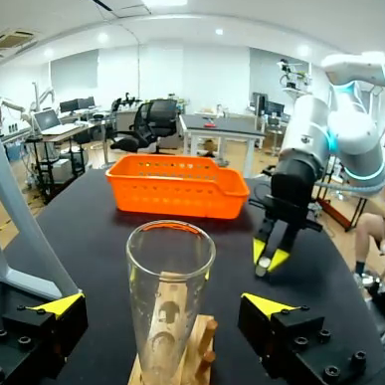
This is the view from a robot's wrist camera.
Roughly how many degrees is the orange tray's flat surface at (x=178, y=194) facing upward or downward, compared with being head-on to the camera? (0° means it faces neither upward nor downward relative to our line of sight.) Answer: downward by 35°
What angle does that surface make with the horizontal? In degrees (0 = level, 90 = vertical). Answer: 81°
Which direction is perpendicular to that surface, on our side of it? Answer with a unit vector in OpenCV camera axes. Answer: [-0.03, 0.57, -0.82]
